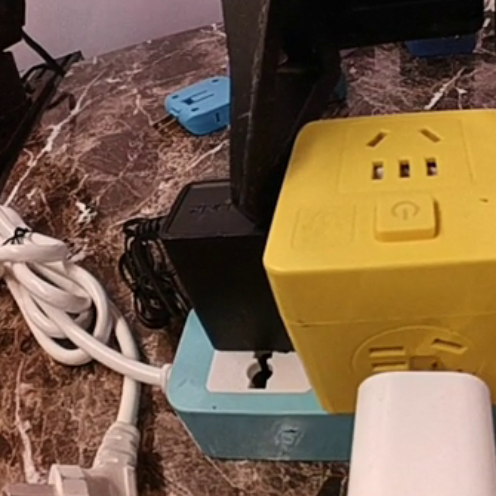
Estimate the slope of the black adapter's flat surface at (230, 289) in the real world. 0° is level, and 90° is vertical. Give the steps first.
Normal (right, down, forward): x=-0.22, y=0.63, z=-0.74
Up: x=-0.23, y=-0.75, z=-0.62
Result: 88°
